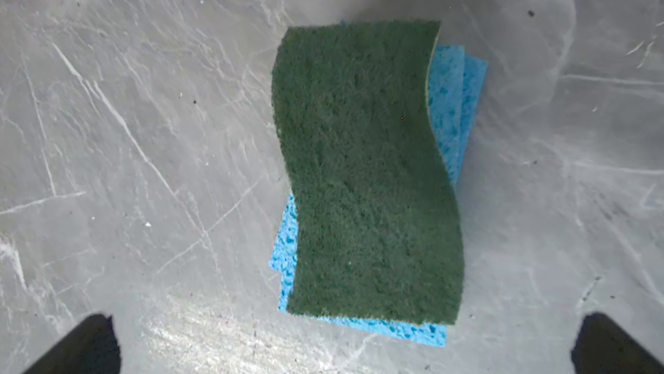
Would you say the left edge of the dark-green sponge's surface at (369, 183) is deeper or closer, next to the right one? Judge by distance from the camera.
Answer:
Deeper.
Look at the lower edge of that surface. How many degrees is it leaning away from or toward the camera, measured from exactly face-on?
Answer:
Away by 5°.
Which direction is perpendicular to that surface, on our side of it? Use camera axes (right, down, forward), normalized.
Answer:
[-0.25, 0.09, -0.96]
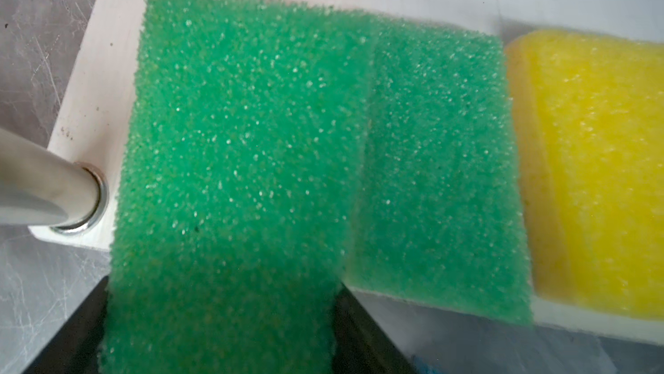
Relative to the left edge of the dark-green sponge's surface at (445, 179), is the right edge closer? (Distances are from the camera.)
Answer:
No.
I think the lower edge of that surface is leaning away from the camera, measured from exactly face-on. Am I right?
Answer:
No.
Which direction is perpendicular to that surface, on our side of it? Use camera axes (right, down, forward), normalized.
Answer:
[0.30, -0.14, -0.94]
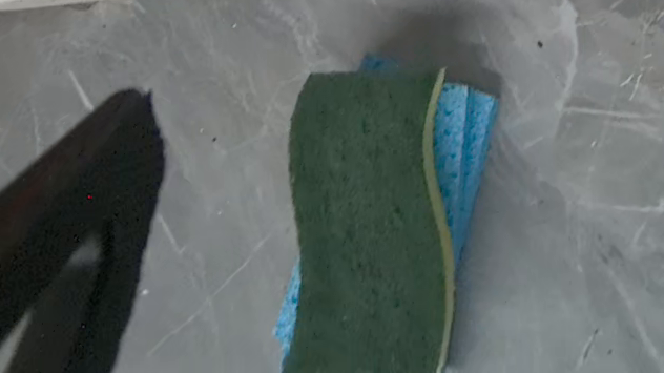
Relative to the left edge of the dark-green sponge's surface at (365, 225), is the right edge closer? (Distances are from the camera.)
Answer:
Yes.
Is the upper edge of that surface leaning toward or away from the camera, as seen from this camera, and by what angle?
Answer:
Toward by 5°.
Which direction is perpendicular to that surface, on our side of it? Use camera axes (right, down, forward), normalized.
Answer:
[-0.36, 0.05, -0.93]
